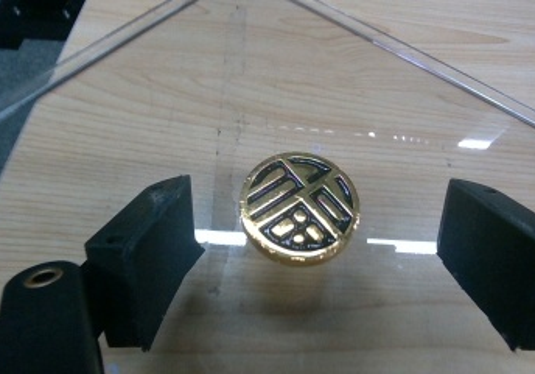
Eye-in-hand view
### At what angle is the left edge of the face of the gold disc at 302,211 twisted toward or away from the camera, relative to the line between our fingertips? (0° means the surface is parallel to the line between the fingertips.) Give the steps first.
Normal (right, down, forward): [0.05, -0.45, -0.89]
Line between the fingertips: [1.00, 0.00, -0.06]
Result: 5° toward

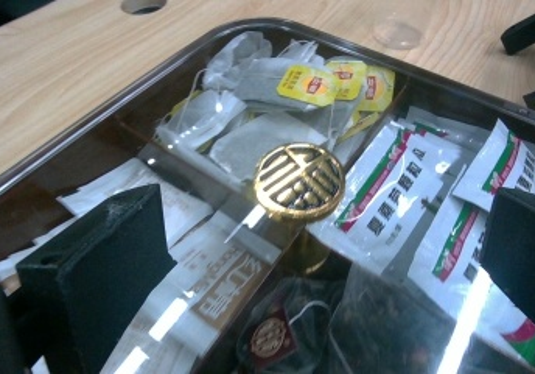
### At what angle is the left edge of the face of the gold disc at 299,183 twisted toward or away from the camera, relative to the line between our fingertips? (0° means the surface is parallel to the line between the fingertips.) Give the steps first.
Normal (right, down, forward): [-0.08, -0.56, -0.82]
Line between the fingertips: [1.00, 0.00, -0.07]
Result: 1° away

